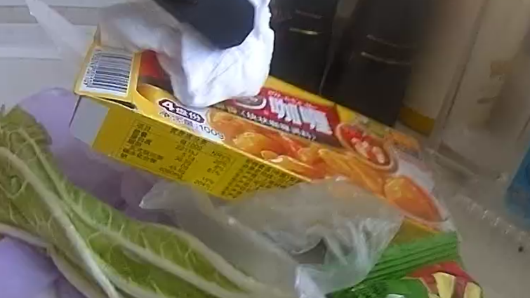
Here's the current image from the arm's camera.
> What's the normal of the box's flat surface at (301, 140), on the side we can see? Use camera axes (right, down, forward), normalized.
x=0.48, y=-0.75, z=-0.46
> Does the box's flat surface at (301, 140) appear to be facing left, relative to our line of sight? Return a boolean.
false
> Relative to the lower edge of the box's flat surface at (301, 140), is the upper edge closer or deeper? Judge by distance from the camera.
deeper
